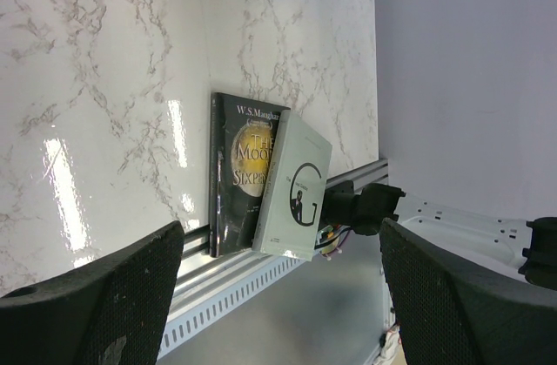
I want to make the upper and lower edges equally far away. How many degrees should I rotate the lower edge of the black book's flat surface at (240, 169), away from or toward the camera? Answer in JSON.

{"turn": "toward", "degrees": 3}

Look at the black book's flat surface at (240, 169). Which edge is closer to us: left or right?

Left

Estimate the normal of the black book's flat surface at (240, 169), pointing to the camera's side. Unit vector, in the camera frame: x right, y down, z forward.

[0.74, 0.07, -0.66]

